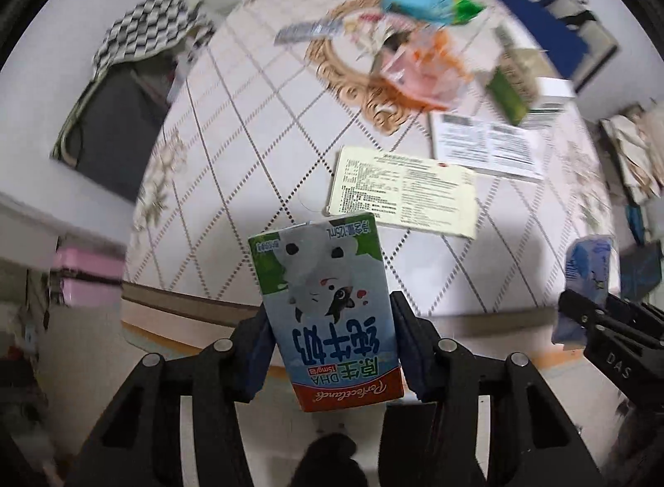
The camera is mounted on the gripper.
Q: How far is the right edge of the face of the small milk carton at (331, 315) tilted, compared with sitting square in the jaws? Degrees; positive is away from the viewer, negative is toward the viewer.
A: -2
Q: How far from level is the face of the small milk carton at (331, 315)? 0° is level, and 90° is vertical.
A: 16°
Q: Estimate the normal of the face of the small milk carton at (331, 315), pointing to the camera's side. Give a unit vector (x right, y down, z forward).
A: [-0.02, 0.05, -1.00]
